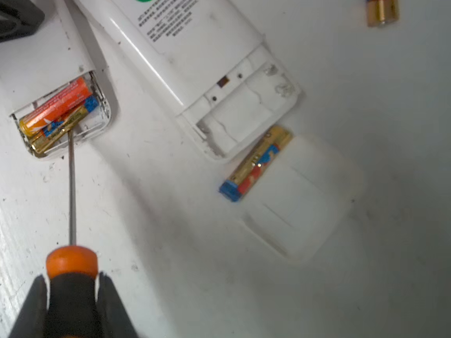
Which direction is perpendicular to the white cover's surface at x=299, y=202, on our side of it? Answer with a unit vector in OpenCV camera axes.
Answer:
[0.31, 0.05, -0.95]
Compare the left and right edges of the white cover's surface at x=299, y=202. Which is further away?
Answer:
right
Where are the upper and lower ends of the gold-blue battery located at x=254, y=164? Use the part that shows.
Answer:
x=284, y=128 and x=226, y=198
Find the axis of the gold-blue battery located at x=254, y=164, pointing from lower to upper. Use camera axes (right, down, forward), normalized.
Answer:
[0.60, -0.78, 0.17]
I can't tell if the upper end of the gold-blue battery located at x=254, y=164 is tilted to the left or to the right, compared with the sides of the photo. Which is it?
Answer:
right
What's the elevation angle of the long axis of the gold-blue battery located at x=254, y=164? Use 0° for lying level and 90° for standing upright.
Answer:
1°
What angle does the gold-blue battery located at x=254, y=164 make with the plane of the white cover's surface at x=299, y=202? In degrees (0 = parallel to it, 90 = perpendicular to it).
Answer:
1°
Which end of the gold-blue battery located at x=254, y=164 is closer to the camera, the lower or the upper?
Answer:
lower
